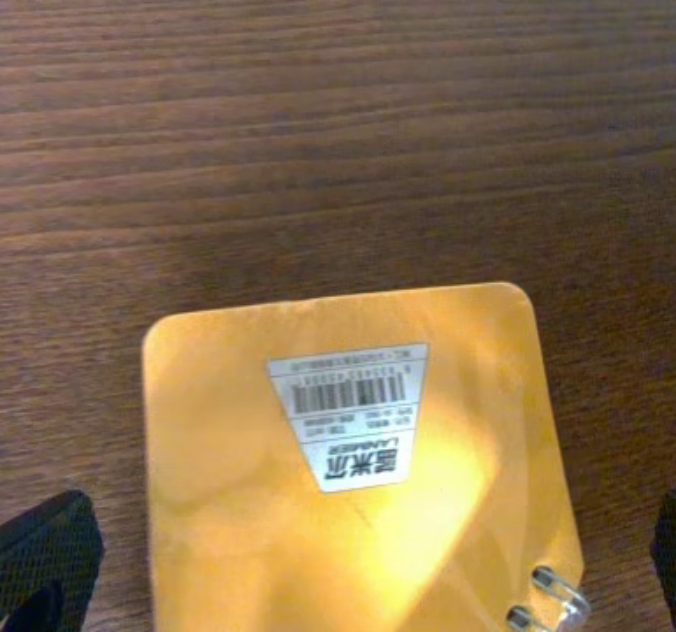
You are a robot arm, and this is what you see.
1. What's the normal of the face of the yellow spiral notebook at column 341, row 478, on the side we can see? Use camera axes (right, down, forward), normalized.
(0.02, -0.23, -0.97)
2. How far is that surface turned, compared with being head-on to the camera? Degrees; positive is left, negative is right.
-1
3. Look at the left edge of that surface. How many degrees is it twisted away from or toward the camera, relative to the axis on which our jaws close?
5 degrees toward
